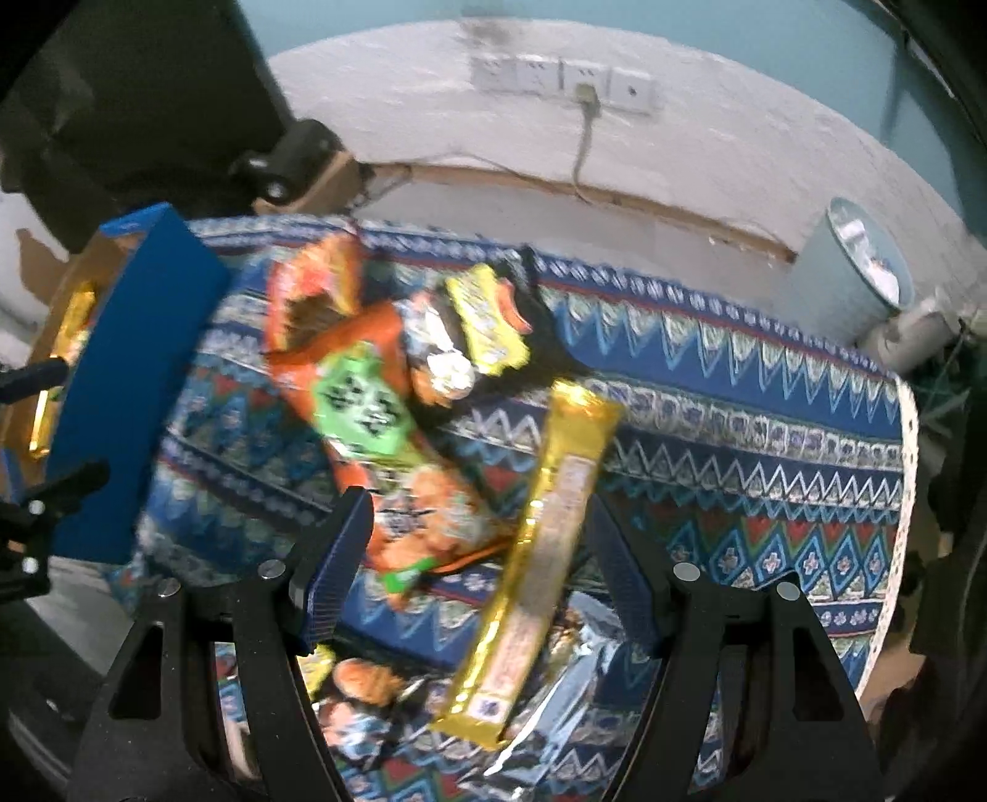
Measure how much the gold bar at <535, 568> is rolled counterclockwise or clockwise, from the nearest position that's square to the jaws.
24 degrees CW
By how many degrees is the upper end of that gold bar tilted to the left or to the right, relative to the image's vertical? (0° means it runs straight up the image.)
20 degrees right
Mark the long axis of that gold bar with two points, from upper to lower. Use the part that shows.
<592, 386> and <461, 740>
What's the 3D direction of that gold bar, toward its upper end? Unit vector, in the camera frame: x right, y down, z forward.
x=0.33, y=-0.89, z=0.32
